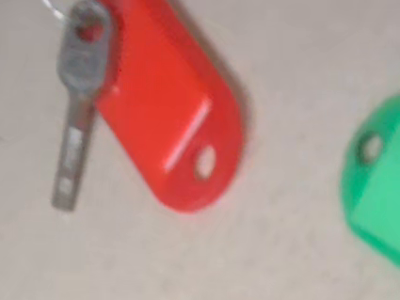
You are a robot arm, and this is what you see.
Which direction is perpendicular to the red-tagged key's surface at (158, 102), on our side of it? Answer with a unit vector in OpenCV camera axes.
(-0.61, -0.30, -0.73)
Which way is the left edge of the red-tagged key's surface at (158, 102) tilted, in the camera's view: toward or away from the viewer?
away
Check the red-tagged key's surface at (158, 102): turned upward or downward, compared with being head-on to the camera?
up
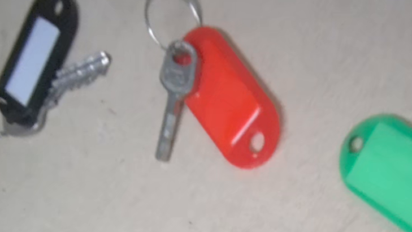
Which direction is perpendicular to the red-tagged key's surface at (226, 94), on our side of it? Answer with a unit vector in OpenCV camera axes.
(-0.54, -0.35, -0.76)
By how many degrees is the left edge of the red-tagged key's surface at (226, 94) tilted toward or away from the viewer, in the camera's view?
away by 33°
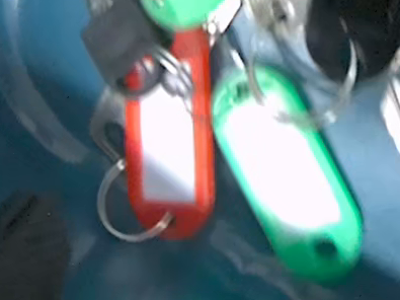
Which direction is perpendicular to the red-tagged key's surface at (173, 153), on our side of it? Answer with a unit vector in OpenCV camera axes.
(-0.34, 0.32, -0.88)
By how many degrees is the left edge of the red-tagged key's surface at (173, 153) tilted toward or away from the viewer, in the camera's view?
away by 23°
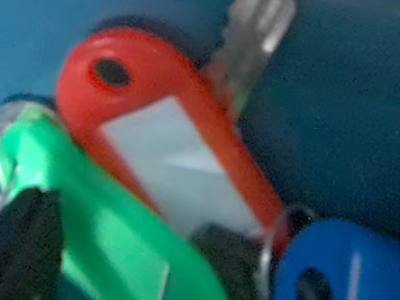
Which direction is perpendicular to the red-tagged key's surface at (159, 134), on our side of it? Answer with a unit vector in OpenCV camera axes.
(-0.25, 0.62, -0.74)
